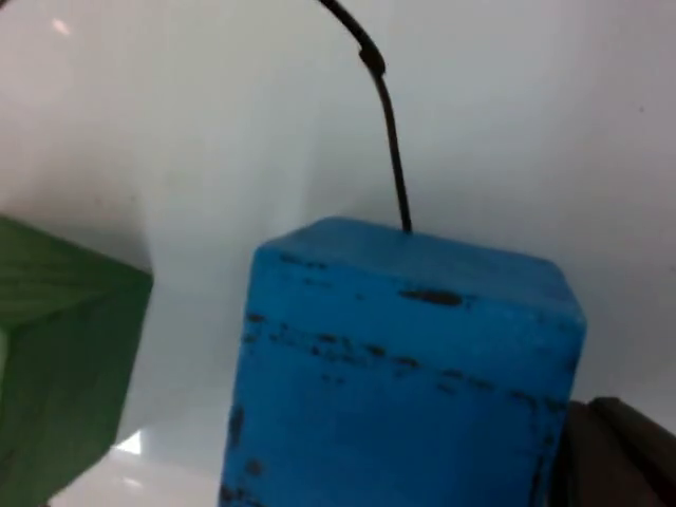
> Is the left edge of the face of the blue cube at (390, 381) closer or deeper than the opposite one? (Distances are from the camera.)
Deeper.
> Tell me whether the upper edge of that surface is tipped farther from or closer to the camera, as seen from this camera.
Closer to the camera.
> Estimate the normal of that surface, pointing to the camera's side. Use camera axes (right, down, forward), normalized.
[-0.24, 0.10, -0.97]
